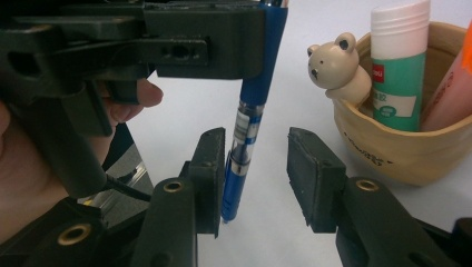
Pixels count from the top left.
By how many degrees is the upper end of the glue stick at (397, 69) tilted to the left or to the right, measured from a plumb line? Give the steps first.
Ends: upper (399, 1); lower (395, 130)
Axis, lower to upper (right, down, forward): [-0.25, -0.87, -0.42]
Up: [-0.53, -0.47, -0.71]
Result: 6 deg right.
